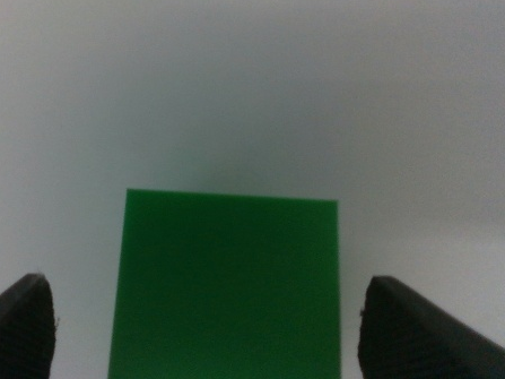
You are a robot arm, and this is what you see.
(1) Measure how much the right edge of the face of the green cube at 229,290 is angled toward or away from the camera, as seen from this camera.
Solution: away by 5 degrees
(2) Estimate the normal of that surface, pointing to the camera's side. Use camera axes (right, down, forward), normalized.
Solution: (0.12, -0.31, -0.94)
